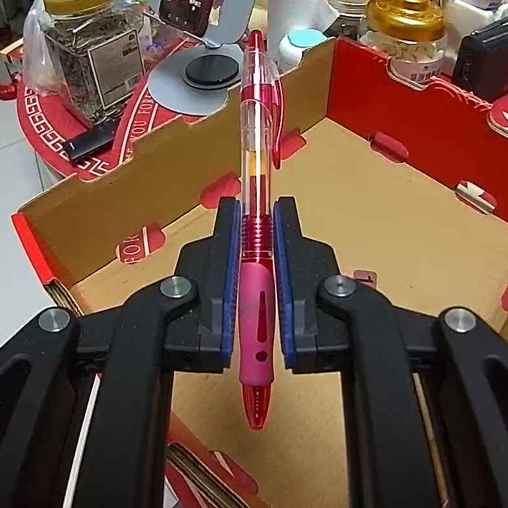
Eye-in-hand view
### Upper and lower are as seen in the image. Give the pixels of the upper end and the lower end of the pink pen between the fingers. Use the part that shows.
(x=259, y=30) and (x=256, y=429)

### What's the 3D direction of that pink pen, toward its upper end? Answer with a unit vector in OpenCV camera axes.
[0.01, -0.98, 0.20]

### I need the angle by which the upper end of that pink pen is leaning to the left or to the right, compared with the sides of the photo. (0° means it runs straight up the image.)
0 deg

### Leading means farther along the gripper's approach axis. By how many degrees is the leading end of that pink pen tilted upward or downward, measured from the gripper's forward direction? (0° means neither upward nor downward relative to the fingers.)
42 deg upward

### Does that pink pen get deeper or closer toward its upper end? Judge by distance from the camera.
Deeper

